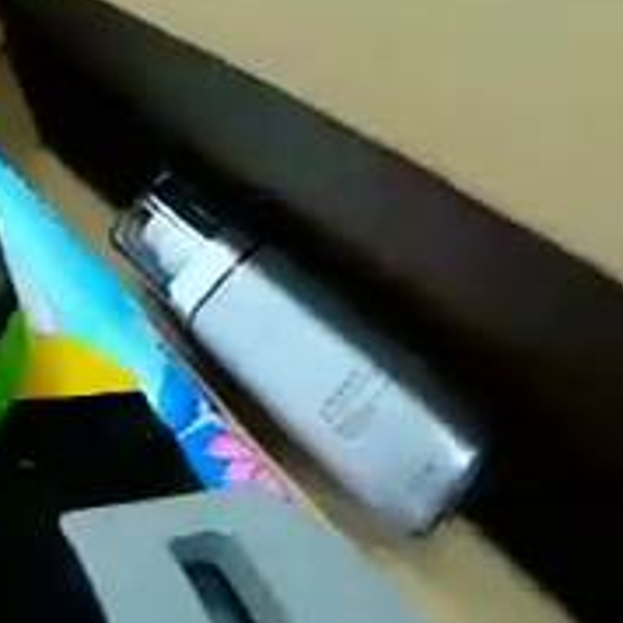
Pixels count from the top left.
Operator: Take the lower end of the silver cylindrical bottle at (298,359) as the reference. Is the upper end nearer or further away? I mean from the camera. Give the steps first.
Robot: Ends: upper (141,199); lower (445,517)
Axis, lower to upper (right, down, forward): (-0.67, -0.62, 0.42)
Result: Further away.
